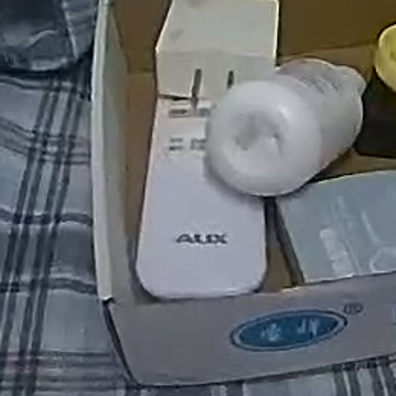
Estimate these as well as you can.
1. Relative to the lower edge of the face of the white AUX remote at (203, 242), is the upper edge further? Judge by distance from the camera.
yes
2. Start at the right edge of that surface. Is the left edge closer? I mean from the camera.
no
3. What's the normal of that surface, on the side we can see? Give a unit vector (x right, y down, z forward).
x=-0.12, y=-0.72, z=-0.68
